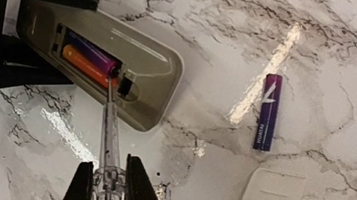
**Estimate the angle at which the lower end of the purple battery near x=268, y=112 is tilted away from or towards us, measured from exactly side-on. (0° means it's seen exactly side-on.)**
6° towards

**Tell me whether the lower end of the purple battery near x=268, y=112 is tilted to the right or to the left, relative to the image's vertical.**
left

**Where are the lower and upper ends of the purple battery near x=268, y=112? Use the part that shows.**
x=260, y=150 and x=275, y=74

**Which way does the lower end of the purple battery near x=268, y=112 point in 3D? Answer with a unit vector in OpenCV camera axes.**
(-0.23, 0.97, -0.08)

